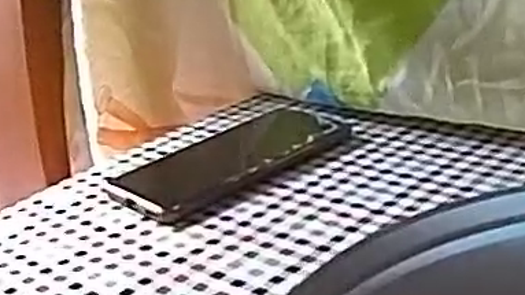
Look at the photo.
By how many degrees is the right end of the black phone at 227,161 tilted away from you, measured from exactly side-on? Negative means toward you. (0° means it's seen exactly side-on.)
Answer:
30
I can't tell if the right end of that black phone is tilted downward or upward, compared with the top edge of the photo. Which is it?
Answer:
upward
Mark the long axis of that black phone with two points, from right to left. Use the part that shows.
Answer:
345,113 and 113,211
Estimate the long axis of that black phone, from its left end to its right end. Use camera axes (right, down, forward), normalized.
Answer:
(0.79, -0.31, 0.53)
